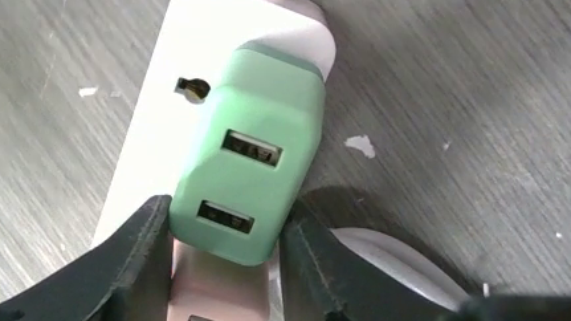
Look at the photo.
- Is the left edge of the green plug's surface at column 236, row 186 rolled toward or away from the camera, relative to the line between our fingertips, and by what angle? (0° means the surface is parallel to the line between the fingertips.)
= 5° away
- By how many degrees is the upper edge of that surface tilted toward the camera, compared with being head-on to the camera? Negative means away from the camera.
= 23
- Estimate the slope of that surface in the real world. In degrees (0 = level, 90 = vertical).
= 14°
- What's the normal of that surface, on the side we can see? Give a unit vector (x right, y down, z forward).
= (0.00, 0.35, -0.94)
